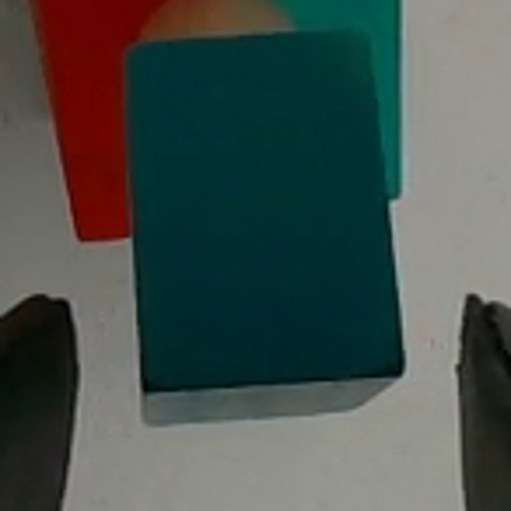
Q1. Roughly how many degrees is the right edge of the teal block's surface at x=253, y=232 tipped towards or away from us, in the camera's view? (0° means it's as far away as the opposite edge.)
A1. 3 degrees towards us

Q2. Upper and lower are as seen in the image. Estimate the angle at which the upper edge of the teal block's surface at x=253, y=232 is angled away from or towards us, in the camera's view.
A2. 7 degrees away from us

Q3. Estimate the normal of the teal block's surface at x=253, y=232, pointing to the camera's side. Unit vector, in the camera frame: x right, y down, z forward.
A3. x=-0.05, y=-0.10, z=-0.99

